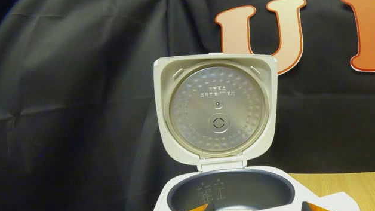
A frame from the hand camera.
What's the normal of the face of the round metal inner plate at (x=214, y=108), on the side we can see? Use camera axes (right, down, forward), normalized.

[-0.03, 0.19, -0.98]

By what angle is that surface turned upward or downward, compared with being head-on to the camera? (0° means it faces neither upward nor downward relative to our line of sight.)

down by 12 degrees

